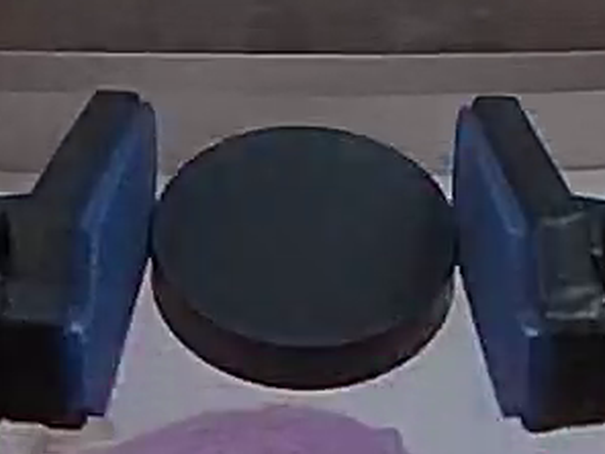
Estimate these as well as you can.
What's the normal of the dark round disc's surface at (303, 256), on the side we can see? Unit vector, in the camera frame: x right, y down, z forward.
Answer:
[-0.01, -0.59, -0.81]
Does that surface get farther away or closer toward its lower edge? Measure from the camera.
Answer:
closer
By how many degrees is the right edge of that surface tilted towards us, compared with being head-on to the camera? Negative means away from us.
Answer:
1
